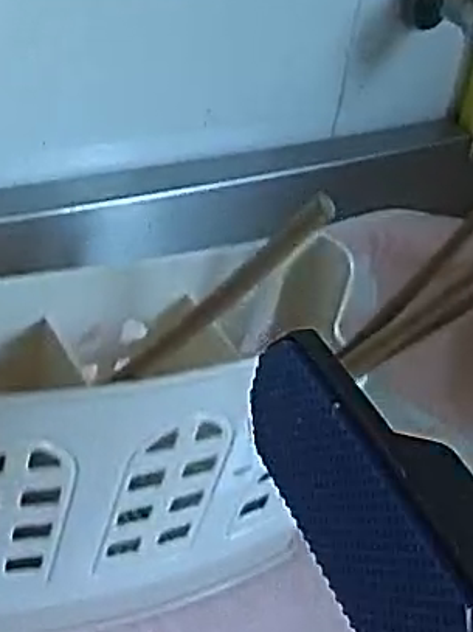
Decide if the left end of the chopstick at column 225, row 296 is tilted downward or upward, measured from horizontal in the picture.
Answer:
down
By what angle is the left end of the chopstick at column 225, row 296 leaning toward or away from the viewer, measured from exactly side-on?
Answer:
28° away
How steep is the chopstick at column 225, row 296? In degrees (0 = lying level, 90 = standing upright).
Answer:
58°
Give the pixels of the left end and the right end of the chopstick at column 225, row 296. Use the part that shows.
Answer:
column 112, row 386 and column 333, row 201
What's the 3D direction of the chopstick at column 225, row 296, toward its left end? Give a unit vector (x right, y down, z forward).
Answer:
(-0.70, 0.55, 0.46)
